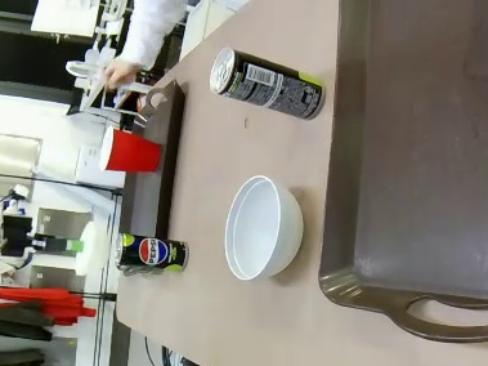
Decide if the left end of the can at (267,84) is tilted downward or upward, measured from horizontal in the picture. Up.
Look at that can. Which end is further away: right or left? Right.
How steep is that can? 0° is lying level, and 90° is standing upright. 89 deg.
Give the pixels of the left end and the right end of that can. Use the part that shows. (212,67) and (321,103)
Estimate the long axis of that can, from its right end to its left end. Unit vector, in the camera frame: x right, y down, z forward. [-0.87, -0.18, -0.45]
